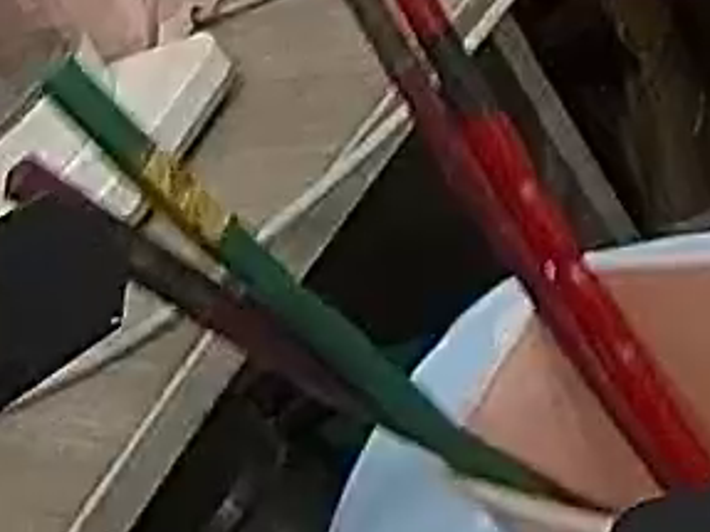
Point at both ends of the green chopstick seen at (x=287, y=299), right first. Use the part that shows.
(x=539, y=514) and (x=52, y=68)
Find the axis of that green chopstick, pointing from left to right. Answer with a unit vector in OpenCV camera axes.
(0.69, 0.62, 0.37)
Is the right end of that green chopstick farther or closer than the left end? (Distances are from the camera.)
farther
